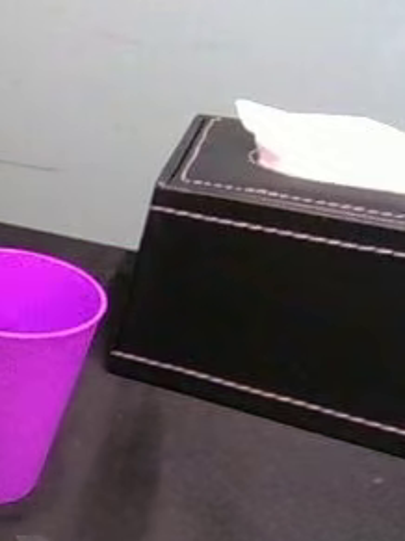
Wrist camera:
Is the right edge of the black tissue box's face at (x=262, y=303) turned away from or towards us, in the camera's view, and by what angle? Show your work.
Normal (right, down, forward): x=-0.11, y=0.40, z=-0.91
Result: towards by 4°
